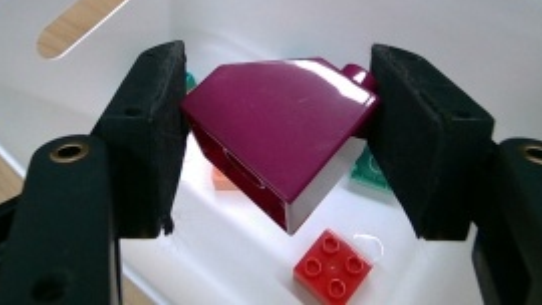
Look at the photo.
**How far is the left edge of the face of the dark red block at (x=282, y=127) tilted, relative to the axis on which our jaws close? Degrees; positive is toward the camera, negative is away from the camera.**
-5

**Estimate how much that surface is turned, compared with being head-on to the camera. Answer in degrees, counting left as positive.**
0

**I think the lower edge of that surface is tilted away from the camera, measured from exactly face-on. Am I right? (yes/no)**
no

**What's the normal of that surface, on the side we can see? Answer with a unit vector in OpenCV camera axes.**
(-0.03, -0.42, -0.91)

